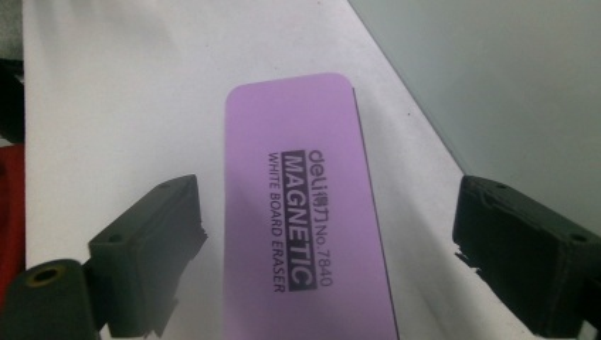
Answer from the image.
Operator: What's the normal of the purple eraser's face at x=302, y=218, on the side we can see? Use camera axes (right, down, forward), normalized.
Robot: (-0.11, -0.38, -0.92)
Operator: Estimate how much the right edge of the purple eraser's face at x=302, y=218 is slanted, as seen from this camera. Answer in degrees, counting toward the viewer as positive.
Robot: 6
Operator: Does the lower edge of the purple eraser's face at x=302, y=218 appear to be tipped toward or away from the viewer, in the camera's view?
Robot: Toward the viewer.
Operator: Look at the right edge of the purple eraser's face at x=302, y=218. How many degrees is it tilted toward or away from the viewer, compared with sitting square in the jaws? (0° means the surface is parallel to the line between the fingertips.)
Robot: 7 deg toward the viewer.
